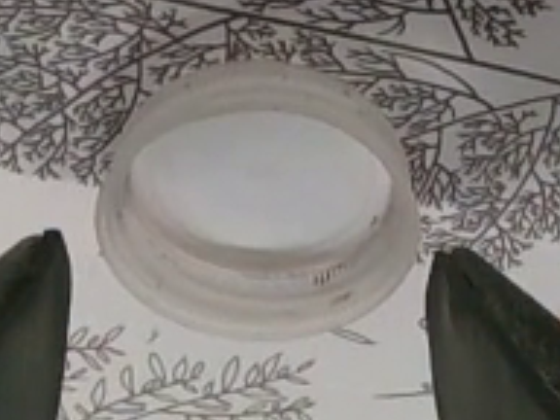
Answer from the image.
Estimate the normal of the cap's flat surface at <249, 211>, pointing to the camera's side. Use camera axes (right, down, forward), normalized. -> [-0.02, 0.68, -0.73]
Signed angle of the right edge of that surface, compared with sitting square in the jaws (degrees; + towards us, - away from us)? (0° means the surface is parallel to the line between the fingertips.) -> 2
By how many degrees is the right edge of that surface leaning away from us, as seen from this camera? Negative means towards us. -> -3
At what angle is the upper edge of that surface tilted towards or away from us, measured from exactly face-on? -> 43° towards
